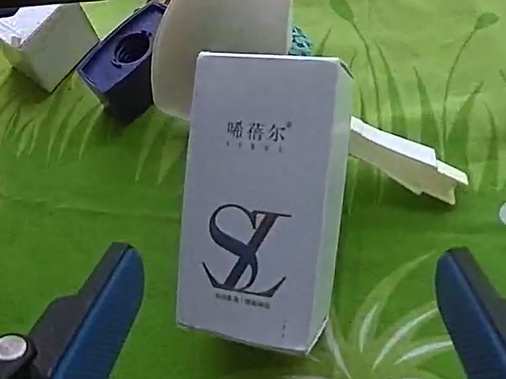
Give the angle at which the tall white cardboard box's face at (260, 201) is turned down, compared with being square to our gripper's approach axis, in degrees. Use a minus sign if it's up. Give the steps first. Normal (right, down, forward): x=-0.31, y=0.06, z=-0.95
Fingers: x=0.07, y=-0.39, z=0.92
Result: -19
